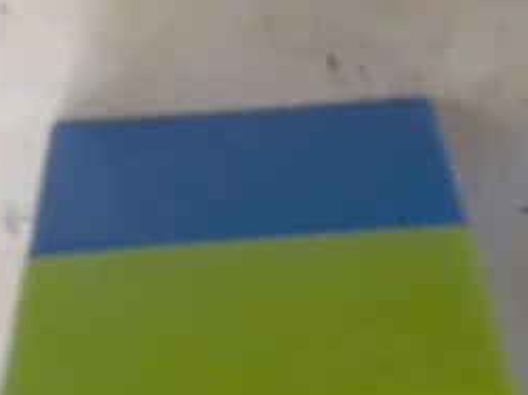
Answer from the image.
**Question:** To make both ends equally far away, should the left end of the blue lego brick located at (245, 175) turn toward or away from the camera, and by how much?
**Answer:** turn it 2° away from the camera

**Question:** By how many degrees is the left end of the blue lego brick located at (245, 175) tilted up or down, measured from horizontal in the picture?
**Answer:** 5° down

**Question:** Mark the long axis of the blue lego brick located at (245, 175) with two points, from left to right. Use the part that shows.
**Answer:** (29, 194) and (460, 157)

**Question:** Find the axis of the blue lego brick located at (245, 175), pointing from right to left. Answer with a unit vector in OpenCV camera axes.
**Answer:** [-1.00, 0.08, -0.04]

